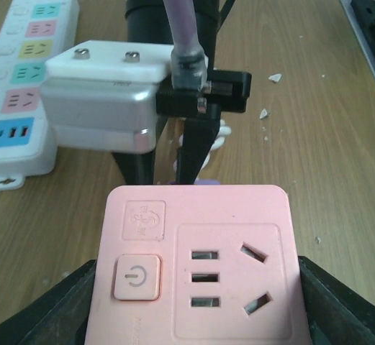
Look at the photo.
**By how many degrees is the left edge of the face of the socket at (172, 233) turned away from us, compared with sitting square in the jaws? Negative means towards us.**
0

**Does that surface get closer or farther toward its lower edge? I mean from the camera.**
Closer

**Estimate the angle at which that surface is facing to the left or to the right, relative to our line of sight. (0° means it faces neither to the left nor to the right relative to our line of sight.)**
To the left by 6 degrees

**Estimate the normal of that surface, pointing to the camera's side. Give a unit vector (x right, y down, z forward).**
(-0.04, -0.47, -0.88)

